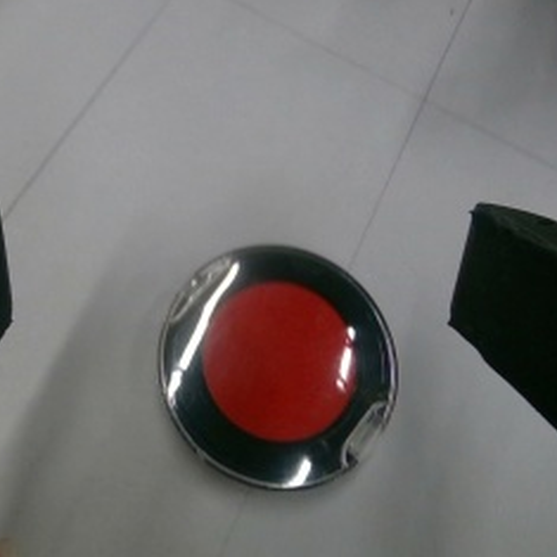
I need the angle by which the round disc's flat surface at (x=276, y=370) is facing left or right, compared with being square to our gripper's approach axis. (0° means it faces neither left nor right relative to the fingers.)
8° right
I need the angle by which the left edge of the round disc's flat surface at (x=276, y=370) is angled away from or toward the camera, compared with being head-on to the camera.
15° toward the camera
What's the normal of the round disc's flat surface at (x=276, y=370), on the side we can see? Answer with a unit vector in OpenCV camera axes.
x=0.26, y=-0.30, z=-0.92
